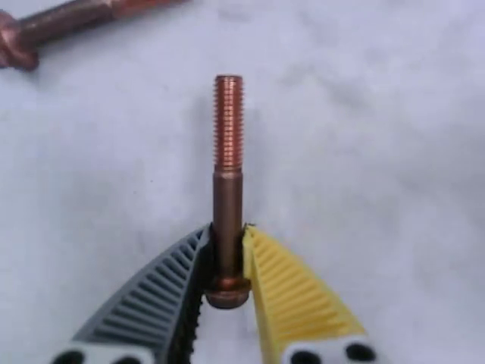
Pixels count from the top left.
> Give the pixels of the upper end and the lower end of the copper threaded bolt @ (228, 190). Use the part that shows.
(228, 75) and (227, 308)
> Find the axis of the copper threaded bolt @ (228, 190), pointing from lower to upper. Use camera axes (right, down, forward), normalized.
x=0.01, y=-0.98, z=-0.20
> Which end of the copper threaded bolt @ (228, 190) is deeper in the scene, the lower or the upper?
Lower
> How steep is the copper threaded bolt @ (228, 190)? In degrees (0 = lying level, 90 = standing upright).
11°
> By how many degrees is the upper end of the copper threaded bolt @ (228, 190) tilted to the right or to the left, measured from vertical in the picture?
0°
